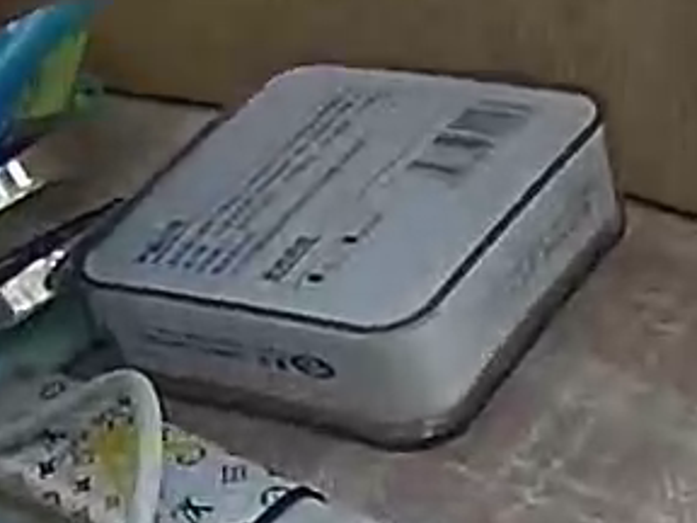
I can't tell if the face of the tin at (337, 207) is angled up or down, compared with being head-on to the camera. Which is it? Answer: up
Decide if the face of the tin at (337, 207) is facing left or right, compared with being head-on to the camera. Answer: left
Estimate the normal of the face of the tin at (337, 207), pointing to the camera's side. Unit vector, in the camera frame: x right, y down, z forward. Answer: [-0.24, -0.77, -0.59]
